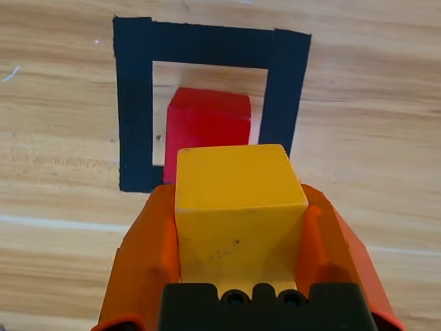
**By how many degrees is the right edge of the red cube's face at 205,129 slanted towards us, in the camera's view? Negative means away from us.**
6

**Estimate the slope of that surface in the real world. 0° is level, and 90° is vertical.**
2 degrees

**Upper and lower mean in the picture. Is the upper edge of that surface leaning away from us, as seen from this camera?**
nope

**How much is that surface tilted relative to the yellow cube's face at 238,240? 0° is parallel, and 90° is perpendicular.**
9 degrees

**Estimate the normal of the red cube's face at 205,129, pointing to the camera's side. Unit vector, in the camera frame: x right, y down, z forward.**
(-0.07, 0.43, -0.90)

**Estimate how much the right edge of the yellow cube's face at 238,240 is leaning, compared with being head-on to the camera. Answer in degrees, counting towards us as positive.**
-7

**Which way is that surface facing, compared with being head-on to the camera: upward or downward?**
down

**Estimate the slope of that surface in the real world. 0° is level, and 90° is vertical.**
7 degrees

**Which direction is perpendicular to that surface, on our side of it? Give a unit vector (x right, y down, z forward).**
(0.06, 0.50, -0.86)

